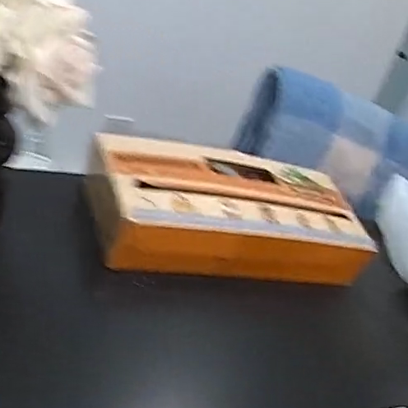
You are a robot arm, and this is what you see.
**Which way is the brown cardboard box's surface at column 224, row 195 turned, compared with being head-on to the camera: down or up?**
Up.

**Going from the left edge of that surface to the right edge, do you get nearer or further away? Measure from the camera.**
Further away.

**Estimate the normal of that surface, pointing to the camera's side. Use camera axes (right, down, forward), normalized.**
[0.39, -0.73, -0.56]

